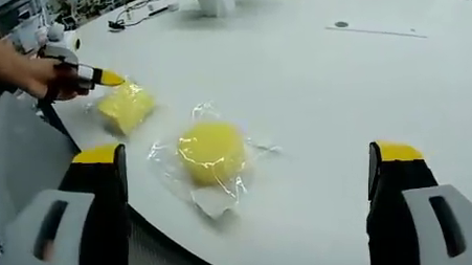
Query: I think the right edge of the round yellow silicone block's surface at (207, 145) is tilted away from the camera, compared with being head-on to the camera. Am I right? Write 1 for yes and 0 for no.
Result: 0
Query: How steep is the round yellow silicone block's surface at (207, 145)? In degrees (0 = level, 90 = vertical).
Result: 4°
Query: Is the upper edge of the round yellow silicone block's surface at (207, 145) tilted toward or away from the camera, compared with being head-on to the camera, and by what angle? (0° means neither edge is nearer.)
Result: away from the camera by 38°
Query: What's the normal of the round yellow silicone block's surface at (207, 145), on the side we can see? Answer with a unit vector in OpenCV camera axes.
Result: x=-0.25, y=-0.62, z=-0.74
